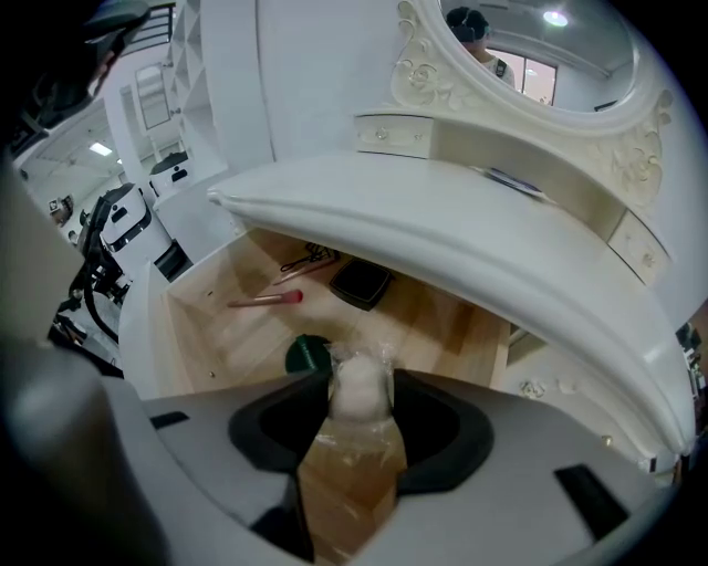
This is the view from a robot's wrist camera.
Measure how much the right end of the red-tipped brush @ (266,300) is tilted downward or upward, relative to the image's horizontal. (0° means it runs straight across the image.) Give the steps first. Ends: right (303,295); left (227,306)
Result: 8 degrees up
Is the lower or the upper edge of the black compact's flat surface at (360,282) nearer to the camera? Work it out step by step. Normal (right, down, forward): [-0.08, -0.58, -0.81]
Result: Lower
